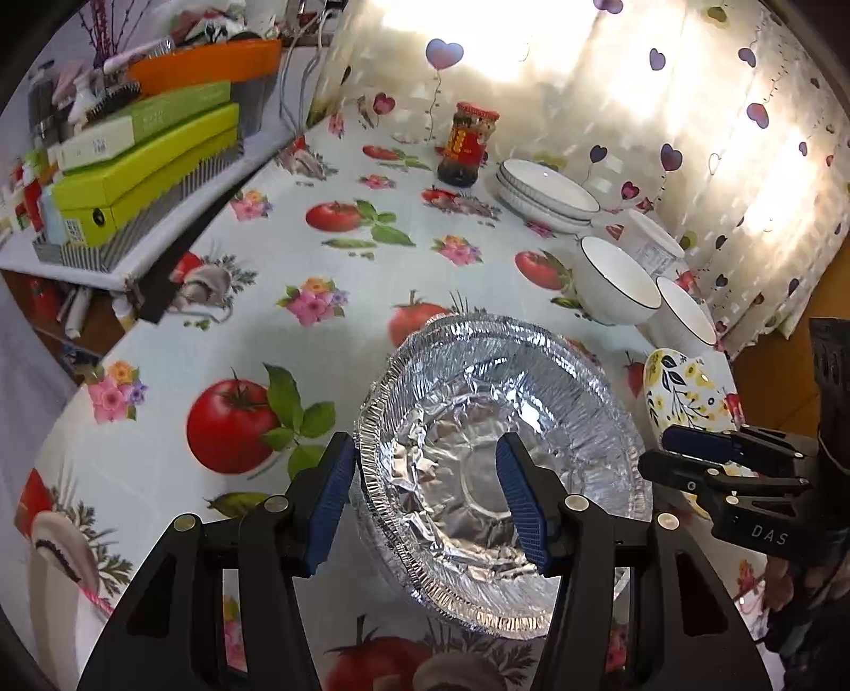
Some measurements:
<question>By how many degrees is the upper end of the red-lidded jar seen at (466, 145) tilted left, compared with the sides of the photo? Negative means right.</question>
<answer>-17</answer>
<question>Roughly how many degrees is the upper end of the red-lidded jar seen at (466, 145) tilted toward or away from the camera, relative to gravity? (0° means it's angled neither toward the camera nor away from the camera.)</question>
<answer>0°</answer>
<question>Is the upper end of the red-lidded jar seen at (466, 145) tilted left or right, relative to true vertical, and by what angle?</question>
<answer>Left by 1°</answer>
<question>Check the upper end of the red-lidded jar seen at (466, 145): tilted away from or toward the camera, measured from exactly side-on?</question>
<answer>Toward</answer>
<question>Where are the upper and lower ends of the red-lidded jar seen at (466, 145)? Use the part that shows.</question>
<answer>(479, 106) and (454, 186)</answer>
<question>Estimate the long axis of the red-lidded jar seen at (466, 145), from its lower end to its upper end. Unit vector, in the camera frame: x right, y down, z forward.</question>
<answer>x=0.22, y=-0.61, z=-0.76</answer>
